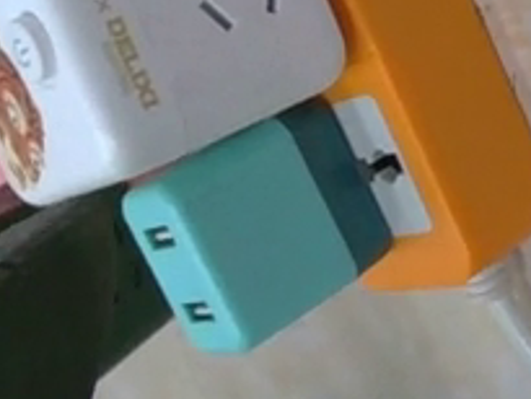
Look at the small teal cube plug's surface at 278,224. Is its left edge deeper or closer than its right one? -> Closer.
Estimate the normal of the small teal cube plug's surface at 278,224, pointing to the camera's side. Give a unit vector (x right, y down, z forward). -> (0.48, -0.09, -0.87)
